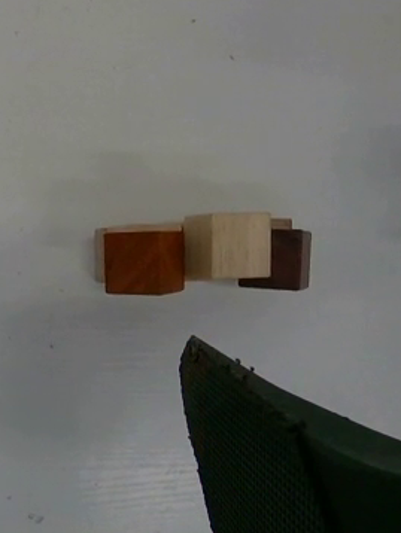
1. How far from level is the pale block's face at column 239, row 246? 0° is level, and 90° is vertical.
1°.
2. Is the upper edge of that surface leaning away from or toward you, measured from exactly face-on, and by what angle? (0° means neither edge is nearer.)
0°.
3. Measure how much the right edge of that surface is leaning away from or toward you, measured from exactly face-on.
Away from me by 30°.
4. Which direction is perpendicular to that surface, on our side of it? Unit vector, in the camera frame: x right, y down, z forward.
(0.44, 0.03, -0.90)
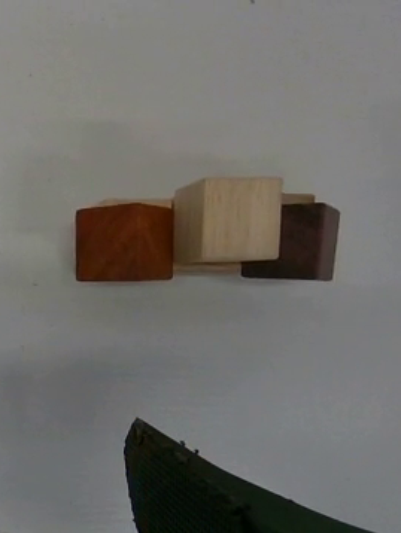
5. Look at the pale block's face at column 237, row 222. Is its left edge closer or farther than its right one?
Closer.
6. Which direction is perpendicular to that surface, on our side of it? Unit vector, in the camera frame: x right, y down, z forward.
(0.39, -0.02, -0.92)
